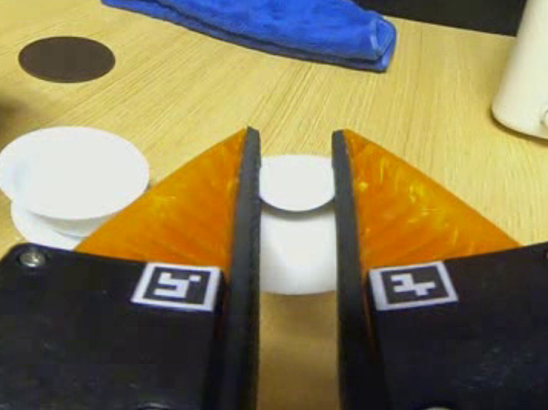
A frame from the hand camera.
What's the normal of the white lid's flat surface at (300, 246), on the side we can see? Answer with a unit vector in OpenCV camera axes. (-0.08, -0.52, -0.85)
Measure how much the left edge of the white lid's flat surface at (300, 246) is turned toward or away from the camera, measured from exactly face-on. away from the camera by 3°
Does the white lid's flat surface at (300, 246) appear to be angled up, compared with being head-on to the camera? yes
